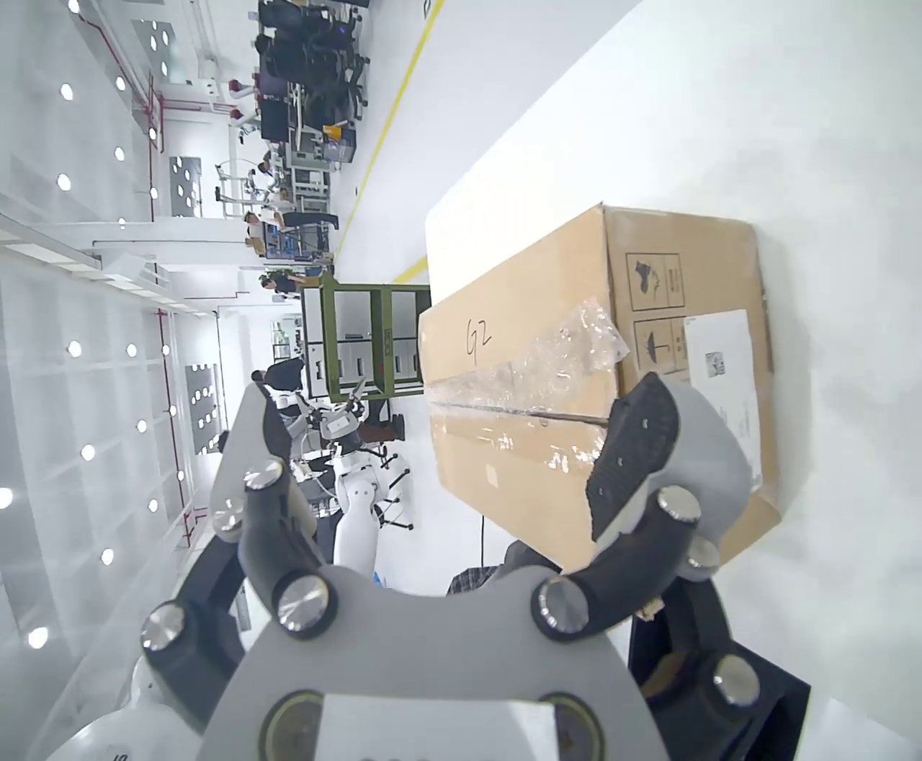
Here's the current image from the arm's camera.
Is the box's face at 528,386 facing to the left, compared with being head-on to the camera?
yes
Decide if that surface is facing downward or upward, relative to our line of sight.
downward
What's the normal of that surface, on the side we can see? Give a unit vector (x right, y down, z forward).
x=-0.89, y=0.14, z=-0.44
